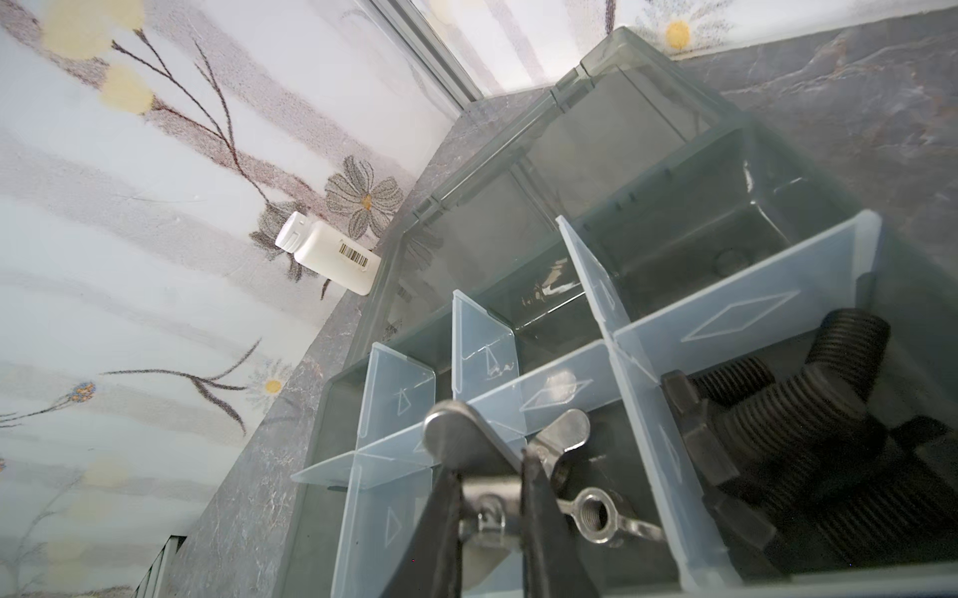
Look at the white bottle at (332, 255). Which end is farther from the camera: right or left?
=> the right end
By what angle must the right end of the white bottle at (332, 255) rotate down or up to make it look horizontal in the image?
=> turn it up by 31°
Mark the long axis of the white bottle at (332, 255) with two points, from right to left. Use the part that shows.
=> (375, 281) and (283, 225)
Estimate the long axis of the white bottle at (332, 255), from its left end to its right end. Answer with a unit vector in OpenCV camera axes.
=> x=0.68, y=0.46, z=0.57
